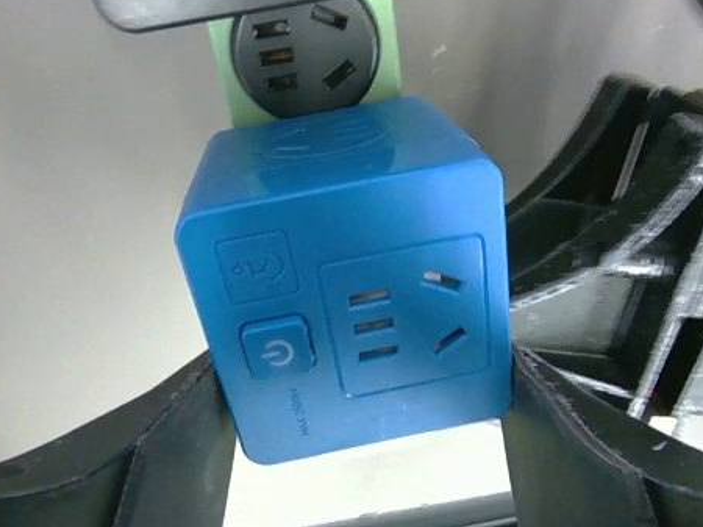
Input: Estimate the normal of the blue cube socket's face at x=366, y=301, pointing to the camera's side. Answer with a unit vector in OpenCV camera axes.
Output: x=0.08, y=0.35, z=-0.93
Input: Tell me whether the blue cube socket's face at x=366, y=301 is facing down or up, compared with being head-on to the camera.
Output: Down.
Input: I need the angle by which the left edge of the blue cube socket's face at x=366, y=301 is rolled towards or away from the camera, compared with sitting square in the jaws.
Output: 7° towards.
